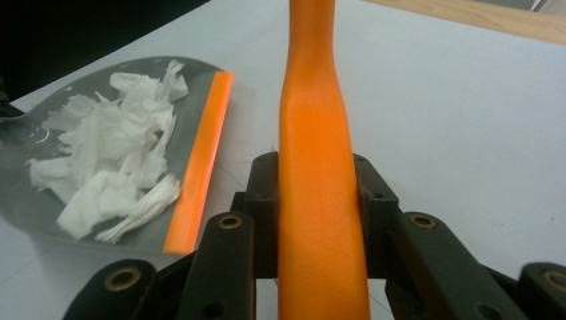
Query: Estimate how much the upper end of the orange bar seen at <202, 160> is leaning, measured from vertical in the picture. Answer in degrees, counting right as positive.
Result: 15
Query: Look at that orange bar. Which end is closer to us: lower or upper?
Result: the lower end
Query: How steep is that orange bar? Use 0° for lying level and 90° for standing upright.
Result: 3°
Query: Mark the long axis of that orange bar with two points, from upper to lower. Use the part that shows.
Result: <225, 71> and <178, 253>
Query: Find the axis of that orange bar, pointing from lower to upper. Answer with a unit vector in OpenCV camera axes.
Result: x=0.05, y=-0.82, z=0.58
